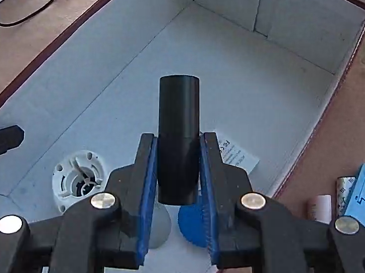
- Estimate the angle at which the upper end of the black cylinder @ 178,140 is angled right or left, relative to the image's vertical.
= 3° right
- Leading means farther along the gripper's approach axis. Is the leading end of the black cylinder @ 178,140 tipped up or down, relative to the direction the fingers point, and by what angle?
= 57° up
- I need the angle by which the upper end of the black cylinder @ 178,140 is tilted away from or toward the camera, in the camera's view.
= 4° away from the camera
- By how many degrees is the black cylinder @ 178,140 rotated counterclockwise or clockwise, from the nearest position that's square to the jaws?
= 3° clockwise
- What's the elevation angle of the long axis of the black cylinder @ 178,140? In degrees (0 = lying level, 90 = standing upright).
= 15°
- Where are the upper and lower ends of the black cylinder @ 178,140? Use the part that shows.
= 182,74 and 175,205
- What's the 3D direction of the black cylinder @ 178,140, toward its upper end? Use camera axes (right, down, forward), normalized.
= [0.05, -1.00, 0.07]
